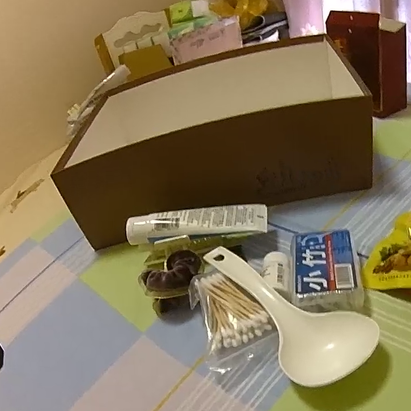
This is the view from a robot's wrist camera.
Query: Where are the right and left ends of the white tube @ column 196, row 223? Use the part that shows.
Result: column 267, row 217 and column 126, row 231
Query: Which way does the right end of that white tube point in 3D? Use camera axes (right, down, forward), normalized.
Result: [0.99, -0.07, -0.11]
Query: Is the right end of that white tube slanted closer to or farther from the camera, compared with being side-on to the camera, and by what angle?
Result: Closer to the camera by 8 deg.
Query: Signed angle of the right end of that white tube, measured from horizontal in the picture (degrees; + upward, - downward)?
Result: 6
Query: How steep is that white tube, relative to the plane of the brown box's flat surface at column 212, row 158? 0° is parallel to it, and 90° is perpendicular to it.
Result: 0 deg.
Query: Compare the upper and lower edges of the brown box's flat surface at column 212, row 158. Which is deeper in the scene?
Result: The lower edge.
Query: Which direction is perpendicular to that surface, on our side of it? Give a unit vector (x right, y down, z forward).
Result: [-0.05, 0.61, -0.79]
